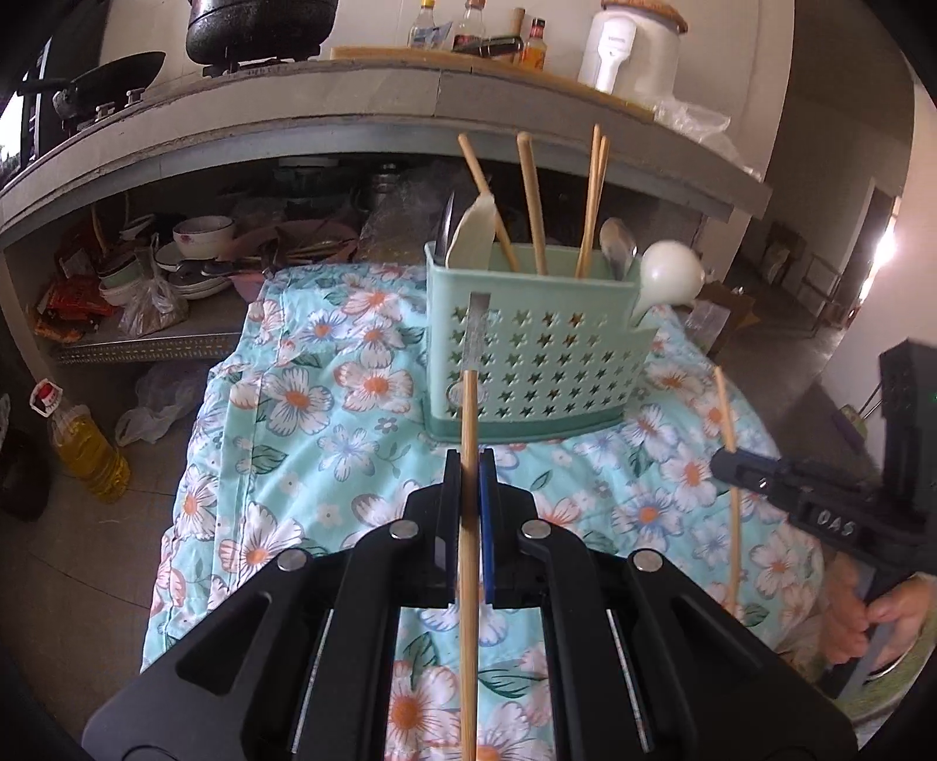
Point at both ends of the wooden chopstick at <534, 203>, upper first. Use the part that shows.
<522, 132> and <542, 275>
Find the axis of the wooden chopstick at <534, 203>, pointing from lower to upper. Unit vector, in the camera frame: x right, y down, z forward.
(-0.23, -0.44, -0.87)
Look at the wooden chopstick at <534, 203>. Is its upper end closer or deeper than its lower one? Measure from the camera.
closer
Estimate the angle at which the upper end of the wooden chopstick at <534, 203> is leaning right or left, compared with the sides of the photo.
left by 8 degrees
